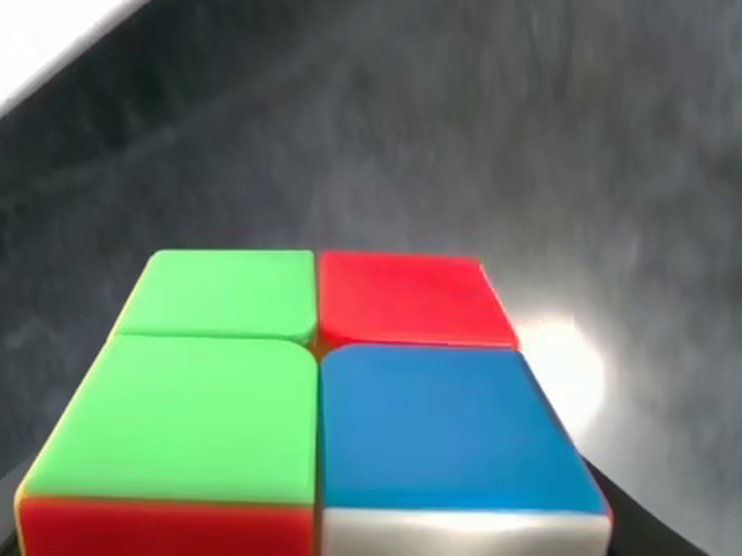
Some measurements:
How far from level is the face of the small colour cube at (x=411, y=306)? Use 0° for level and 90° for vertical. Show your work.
Normal (right, down, forward): x=0.06, y=-0.87, z=-0.49
Up: x=0.05, y=0.07, z=-1.00
Result: 65 degrees
